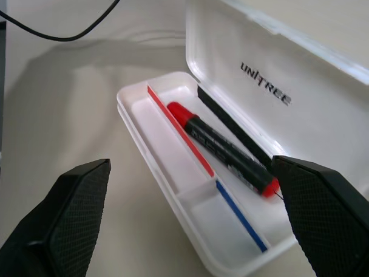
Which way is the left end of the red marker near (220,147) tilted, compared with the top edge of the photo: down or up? up
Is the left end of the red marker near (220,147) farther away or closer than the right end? farther away
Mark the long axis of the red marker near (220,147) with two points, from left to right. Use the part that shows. (168,104) and (276,193)
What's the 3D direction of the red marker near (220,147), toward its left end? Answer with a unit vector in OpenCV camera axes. (-0.65, -0.58, 0.49)
